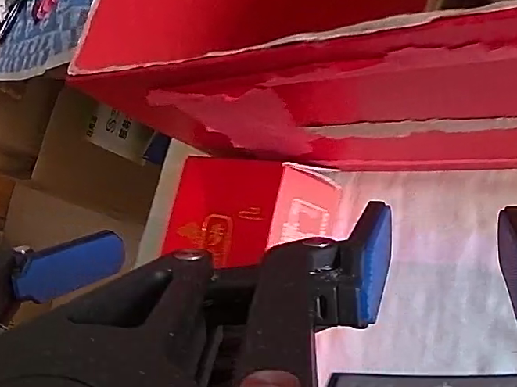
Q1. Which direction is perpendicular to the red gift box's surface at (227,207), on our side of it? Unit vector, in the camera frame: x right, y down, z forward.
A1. x=-0.70, y=-0.24, z=-0.68

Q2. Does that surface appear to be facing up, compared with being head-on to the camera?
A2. Yep.

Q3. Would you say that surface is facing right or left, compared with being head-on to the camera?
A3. Left.

